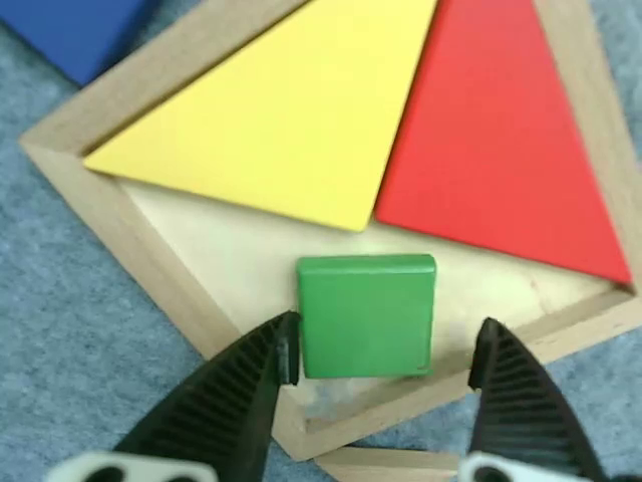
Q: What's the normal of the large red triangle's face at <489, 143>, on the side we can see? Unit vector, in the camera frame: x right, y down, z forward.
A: x=-0.03, y=0.41, z=-0.91
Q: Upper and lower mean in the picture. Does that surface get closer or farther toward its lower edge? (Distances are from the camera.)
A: farther
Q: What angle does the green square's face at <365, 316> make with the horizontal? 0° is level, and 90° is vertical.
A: 1 deg
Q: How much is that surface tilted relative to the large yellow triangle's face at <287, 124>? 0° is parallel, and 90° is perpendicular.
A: 1 deg
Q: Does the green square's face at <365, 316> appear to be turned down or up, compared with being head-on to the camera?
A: down
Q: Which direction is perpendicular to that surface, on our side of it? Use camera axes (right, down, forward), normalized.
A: x=-0.05, y=0.43, z=-0.90
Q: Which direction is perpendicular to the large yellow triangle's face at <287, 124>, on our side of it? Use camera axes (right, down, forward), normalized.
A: x=-0.05, y=0.41, z=-0.91
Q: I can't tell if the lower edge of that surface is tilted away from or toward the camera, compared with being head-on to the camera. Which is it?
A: away
